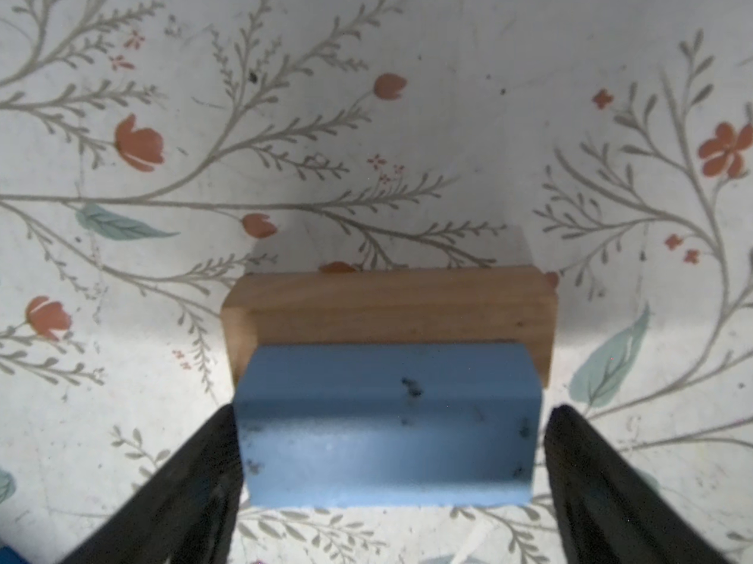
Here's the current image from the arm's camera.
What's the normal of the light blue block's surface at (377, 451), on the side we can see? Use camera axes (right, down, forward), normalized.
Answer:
(-0.05, 0.43, -0.90)
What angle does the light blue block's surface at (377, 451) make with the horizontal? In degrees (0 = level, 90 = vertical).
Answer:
4°
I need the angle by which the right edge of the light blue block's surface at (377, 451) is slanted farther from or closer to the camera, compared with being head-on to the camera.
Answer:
3° closer
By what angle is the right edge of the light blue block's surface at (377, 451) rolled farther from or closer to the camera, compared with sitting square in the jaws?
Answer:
1° closer
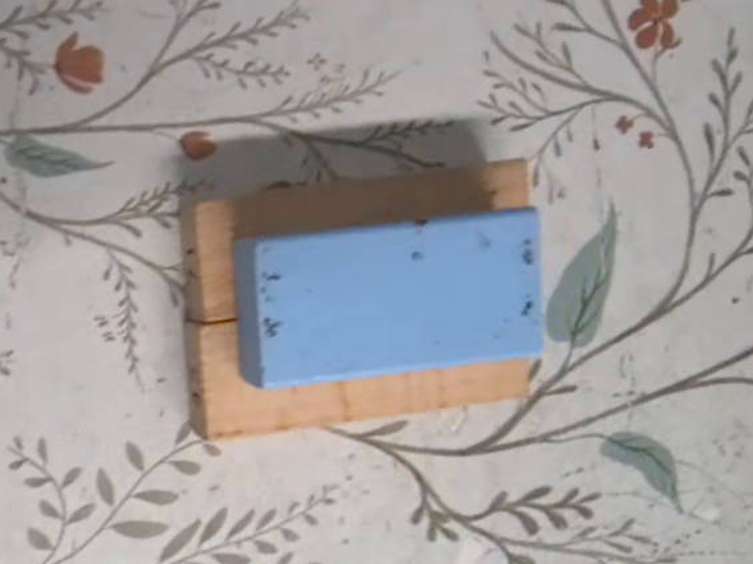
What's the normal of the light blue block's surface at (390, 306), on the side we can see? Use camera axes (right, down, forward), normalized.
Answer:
(0.43, 0.02, -0.90)
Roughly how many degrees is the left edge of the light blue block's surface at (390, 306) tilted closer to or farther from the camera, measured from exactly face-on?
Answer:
26° closer
